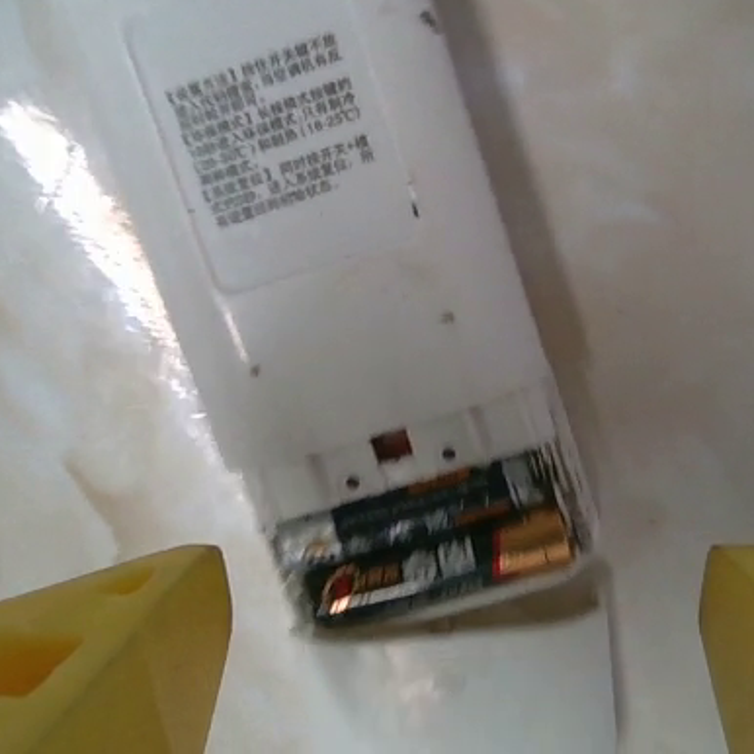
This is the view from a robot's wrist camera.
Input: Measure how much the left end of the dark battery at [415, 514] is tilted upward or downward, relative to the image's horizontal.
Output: 16° downward
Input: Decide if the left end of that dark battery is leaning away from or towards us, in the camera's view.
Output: away from us
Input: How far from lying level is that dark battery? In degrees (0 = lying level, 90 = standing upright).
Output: 1°
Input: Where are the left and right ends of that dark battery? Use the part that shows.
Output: [277, 553] and [548, 476]
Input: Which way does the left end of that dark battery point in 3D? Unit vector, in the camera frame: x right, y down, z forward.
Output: (-0.93, 0.28, 0.22)
